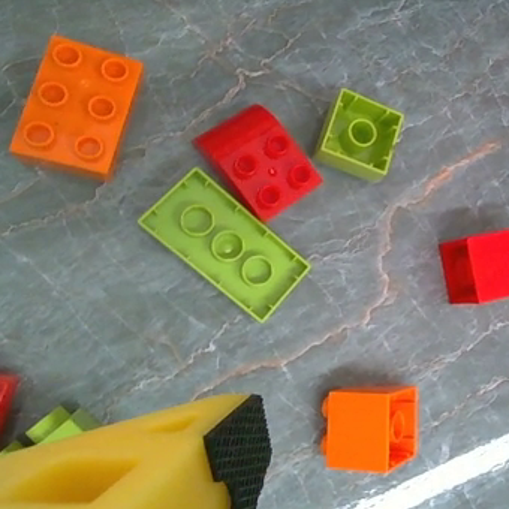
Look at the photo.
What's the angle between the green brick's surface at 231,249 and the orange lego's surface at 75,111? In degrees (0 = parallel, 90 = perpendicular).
2°
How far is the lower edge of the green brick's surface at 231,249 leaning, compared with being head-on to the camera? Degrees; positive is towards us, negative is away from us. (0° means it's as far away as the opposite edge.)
5
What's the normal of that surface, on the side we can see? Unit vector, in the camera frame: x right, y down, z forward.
x=0.10, y=-0.08, z=-0.99
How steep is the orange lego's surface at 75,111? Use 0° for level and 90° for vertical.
1°
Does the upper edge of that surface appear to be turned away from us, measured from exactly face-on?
yes
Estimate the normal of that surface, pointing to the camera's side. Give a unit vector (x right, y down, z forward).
x=0.13, y=-0.10, z=-0.99
